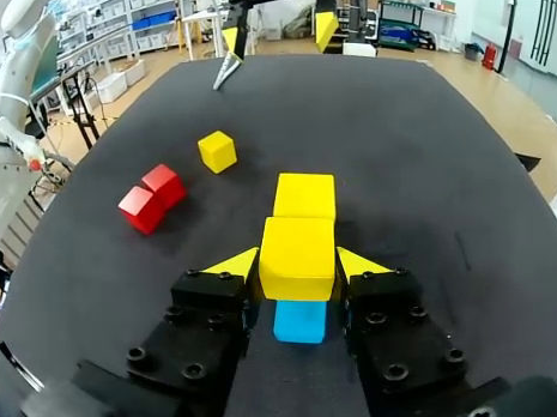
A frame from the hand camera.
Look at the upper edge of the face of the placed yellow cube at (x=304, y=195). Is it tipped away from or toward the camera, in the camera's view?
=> Away from the camera
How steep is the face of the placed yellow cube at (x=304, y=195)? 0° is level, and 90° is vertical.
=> 3 degrees
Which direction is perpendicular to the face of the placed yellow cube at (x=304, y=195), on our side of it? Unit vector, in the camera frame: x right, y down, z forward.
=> x=-0.07, y=-0.60, z=-0.80
